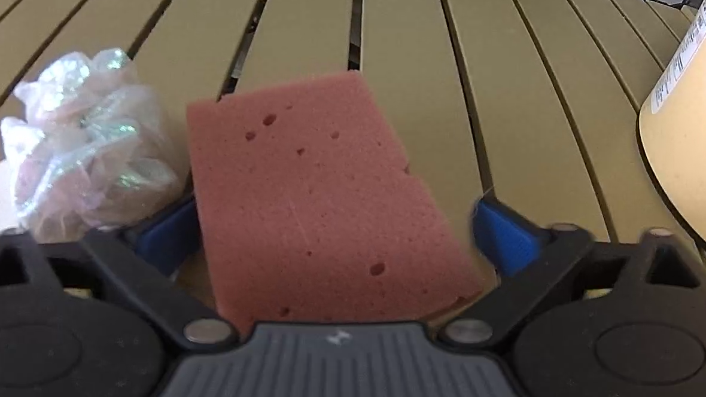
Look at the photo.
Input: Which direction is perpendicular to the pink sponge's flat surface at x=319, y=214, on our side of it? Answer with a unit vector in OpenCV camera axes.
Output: (0.06, -0.54, -0.84)
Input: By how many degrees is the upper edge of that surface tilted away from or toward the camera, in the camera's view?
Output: 31° away.
